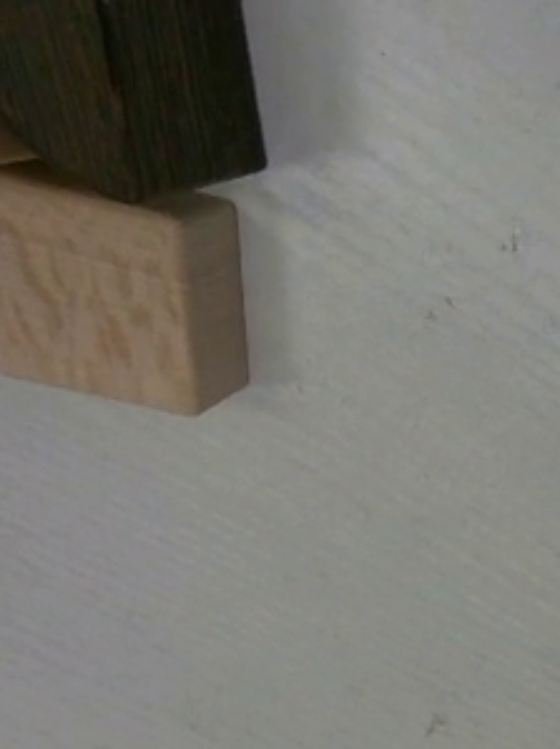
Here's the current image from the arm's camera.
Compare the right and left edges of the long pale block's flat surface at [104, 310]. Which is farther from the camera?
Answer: left
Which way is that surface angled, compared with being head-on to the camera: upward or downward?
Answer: down
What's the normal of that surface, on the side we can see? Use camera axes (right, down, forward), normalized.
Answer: x=-0.45, y=0.34, z=-0.82
